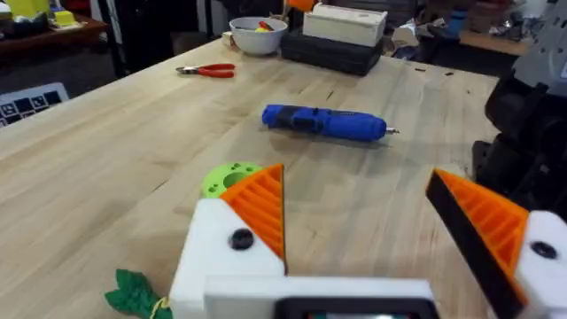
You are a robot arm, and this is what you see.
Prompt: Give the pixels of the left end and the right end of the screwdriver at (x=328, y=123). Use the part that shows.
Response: (x=262, y=114) and (x=399, y=132)

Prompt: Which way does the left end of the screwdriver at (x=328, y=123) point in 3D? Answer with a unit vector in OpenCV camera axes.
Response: [-0.97, -0.15, 0.19]

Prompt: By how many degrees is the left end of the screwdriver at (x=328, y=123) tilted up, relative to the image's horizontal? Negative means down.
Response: 7

